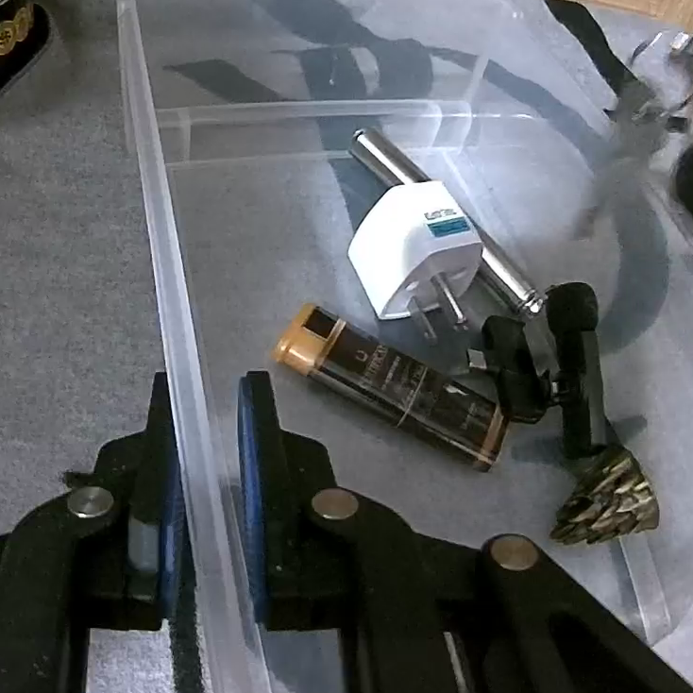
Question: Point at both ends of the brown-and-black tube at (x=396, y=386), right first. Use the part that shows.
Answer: (x=506, y=443) and (x=286, y=327)

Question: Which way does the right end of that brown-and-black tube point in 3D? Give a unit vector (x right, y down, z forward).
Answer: [0.88, 0.47, 0.01]

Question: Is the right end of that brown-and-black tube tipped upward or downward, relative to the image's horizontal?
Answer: downward

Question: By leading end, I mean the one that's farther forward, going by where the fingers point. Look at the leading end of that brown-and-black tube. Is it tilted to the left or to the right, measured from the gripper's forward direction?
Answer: to the left

